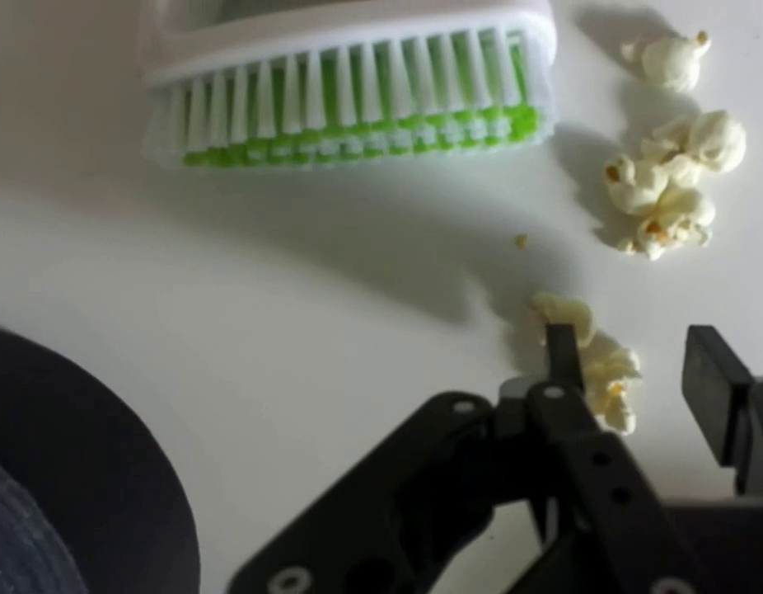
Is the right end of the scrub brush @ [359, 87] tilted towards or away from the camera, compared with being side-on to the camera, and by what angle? 16 degrees towards the camera
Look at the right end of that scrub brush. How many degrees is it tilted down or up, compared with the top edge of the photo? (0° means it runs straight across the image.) 3 degrees up
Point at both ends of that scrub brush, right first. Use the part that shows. [557, 76] and [130, 99]
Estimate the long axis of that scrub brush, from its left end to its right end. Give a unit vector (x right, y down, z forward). x=0.97, y=-0.04, z=-0.25
